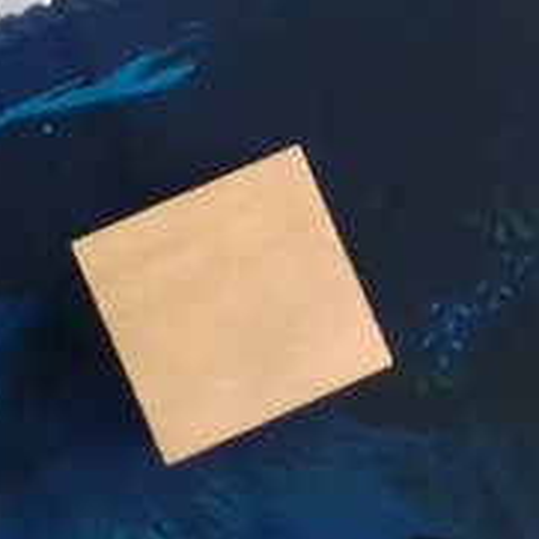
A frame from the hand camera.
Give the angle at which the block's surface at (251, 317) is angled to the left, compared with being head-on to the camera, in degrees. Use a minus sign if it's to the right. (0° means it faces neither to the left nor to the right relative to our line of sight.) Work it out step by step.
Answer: Normal (right, down, forward): [0.14, -0.05, -0.99]
Result: -7
